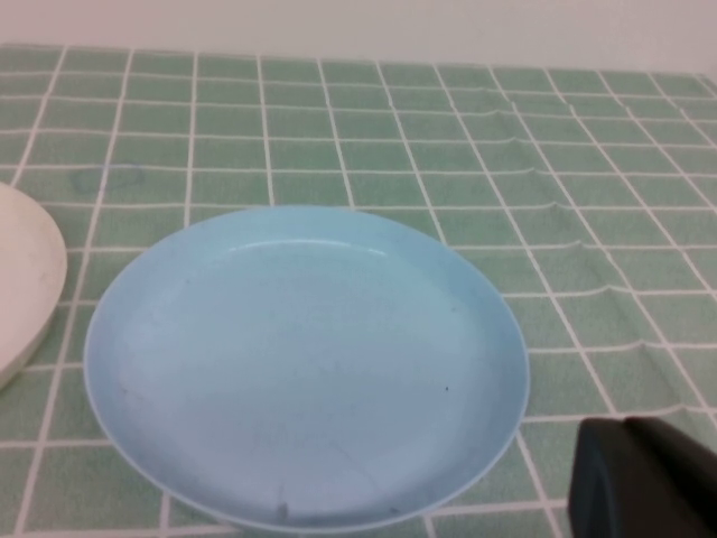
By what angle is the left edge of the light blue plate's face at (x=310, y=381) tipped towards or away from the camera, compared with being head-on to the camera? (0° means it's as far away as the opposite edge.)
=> Towards the camera by 6°
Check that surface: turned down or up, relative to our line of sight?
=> Up
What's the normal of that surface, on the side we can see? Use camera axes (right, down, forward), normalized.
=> [0.14, -0.72, -0.68]
